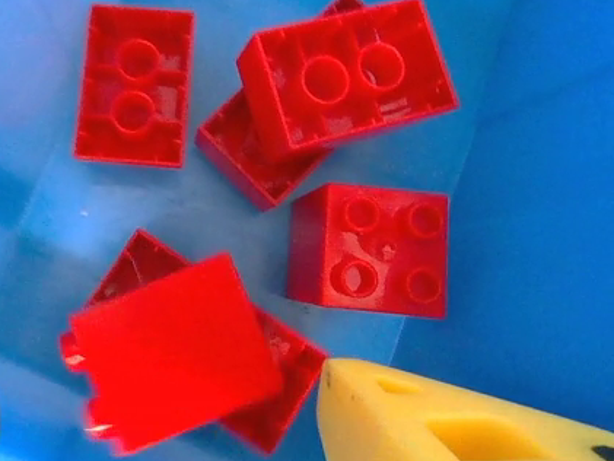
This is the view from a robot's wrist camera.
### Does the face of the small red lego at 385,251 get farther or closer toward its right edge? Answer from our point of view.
Farther

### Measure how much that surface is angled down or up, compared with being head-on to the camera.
Up by 3°

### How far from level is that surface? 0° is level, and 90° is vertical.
2°

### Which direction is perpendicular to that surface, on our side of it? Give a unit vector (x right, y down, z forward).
[0.21, -0.08, -0.97]

